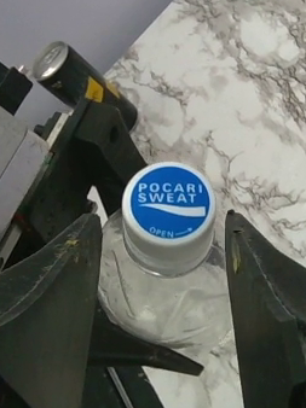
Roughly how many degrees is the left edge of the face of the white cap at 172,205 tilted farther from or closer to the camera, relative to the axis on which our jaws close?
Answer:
Closer by 4°.
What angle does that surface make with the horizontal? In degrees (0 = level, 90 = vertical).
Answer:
35°.
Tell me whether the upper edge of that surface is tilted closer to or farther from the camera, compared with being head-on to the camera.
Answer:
Farther.
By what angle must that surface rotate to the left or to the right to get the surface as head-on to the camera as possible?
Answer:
Turn it left by 3°.
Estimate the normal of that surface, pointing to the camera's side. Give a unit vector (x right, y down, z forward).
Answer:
x=0.00, y=-0.38, z=-0.92
